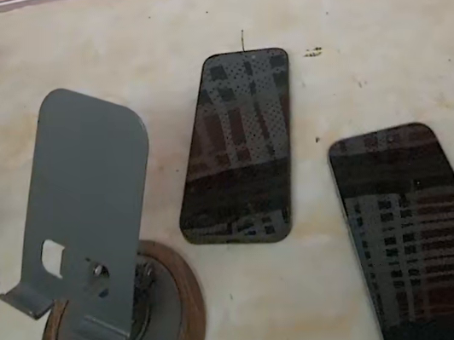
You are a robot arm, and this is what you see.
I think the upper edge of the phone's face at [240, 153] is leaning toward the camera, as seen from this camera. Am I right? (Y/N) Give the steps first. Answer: Normal (right, down, forward): x=-0.20, y=-0.58, z=-0.79
Result: N
